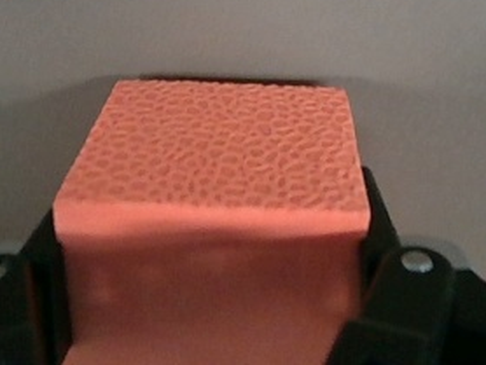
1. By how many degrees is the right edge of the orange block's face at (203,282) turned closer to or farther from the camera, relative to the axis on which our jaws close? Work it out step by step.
Normal (right, down, forward): [0.03, 0.56, -0.83]
Line between the fingertips: [1.00, -0.01, -0.03]
Result: 3° farther from the camera
